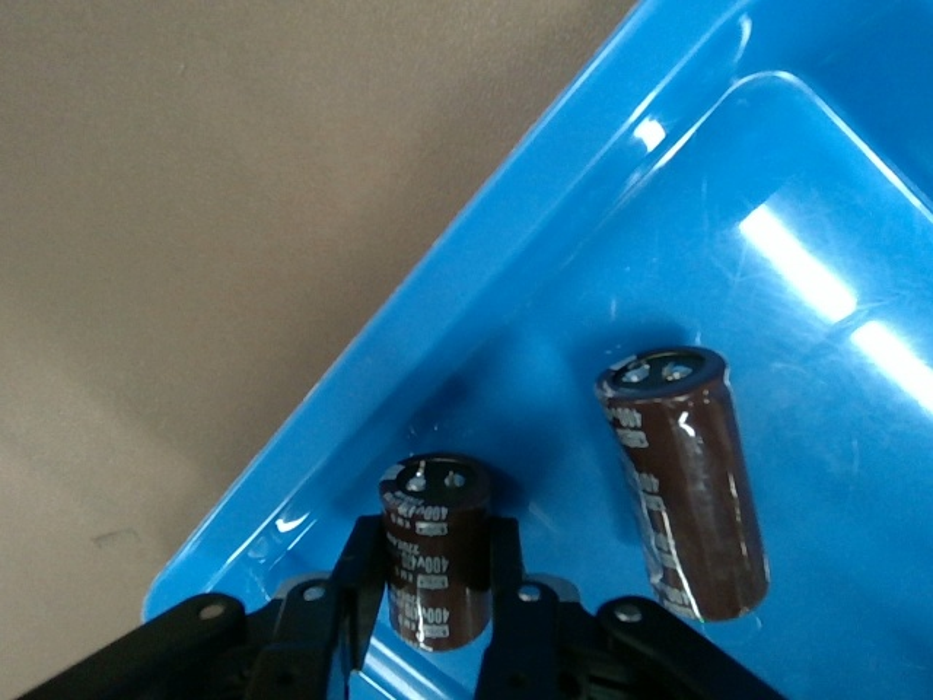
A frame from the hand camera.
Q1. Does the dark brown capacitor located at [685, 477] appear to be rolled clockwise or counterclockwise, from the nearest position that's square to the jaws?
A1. CCW

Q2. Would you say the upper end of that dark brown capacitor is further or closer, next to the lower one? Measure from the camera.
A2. Closer

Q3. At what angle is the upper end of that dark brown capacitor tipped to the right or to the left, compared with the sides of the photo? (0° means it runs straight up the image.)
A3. 15° left

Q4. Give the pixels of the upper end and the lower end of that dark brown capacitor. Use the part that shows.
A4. [652, 351] and [723, 619]

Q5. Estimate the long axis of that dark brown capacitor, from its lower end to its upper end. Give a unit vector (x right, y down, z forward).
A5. x=-0.32, y=-0.92, z=-0.21

